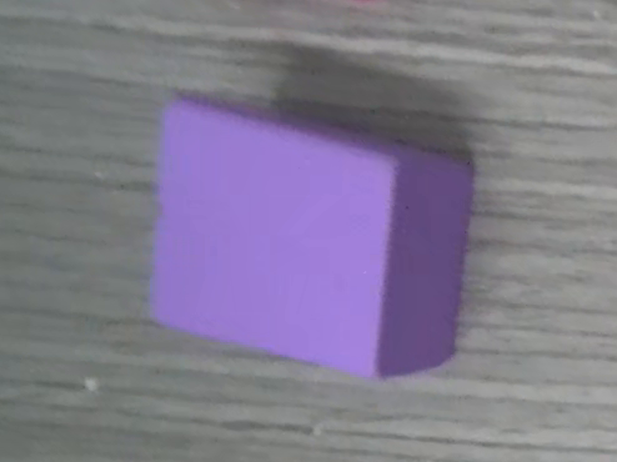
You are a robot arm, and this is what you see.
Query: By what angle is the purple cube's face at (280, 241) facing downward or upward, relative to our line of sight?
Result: Downward by 5°
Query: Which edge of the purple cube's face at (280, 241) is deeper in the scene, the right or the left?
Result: The left edge
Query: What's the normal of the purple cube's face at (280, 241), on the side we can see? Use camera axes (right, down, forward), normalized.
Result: x=-0.67, y=0.05, z=-0.74
